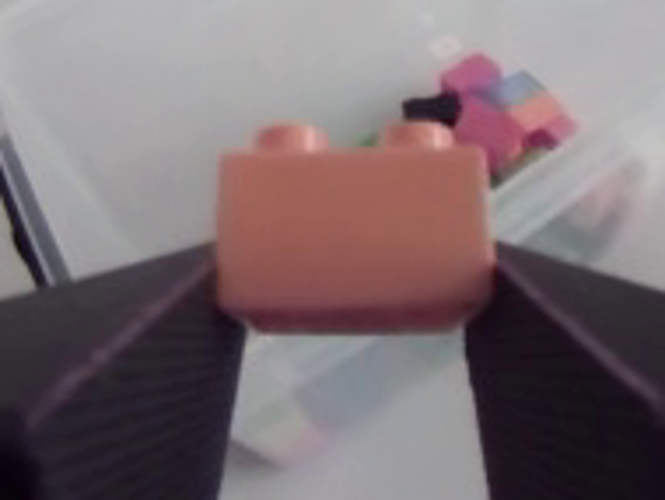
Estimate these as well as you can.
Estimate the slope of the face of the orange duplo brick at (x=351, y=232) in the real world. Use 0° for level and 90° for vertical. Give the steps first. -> Normal (right, down, forward): (-0.06, -0.02, -1.00)
Up: (-0.12, -0.50, -0.86)
Result: 29°
